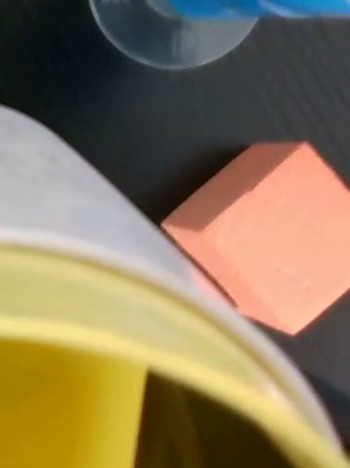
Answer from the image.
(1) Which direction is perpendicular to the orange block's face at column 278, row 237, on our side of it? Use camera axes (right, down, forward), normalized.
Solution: x=0.30, y=0.04, z=-0.95
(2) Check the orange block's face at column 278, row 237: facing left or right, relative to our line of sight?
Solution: Right
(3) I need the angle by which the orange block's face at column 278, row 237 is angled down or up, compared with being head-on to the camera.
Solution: 3° down
